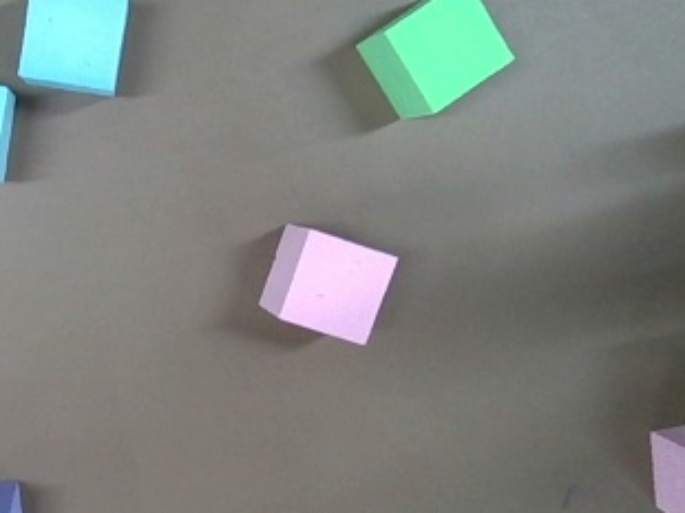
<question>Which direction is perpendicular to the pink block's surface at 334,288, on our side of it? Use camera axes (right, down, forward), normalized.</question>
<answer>(0.27, 0.09, -0.96)</answer>
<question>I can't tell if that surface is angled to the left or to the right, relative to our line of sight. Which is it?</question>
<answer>To the right</answer>
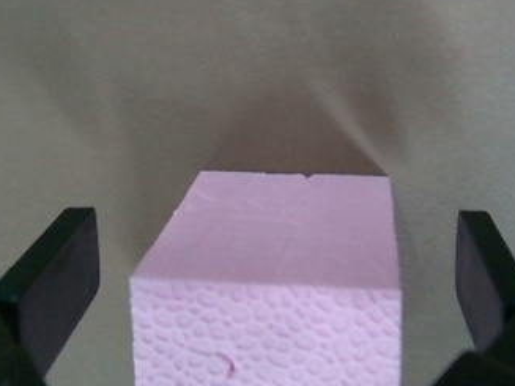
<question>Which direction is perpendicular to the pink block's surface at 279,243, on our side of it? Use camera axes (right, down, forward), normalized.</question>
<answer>(-0.01, -0.90, -0.44)</answer>
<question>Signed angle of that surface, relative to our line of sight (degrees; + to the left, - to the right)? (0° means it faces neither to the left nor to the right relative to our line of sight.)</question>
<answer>0</answer>
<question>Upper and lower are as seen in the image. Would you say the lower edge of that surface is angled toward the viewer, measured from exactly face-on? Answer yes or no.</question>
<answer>Yes</answer>
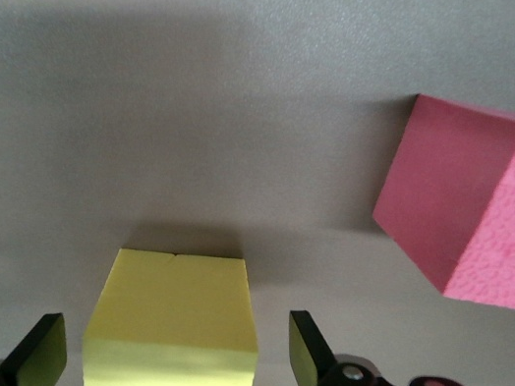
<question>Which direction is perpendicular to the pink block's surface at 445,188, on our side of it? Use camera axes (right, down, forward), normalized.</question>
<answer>(-0.95, -0.19, -0.24)</answer>
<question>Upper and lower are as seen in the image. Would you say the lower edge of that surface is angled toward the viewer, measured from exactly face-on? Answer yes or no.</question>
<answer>Yes</answer>
